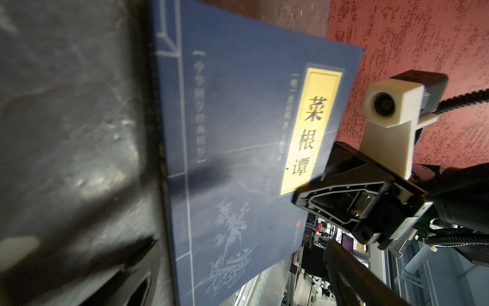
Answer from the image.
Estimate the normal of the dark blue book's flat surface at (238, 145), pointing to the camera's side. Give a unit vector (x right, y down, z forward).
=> [0.52, 0.40, -0.76]
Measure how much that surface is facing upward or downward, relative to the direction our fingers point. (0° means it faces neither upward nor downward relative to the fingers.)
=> 1° downward.
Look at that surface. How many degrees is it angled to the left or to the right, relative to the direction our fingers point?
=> 30° to the right.
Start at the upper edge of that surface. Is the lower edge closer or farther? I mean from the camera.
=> Farther.
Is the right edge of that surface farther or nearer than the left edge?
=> Farther.
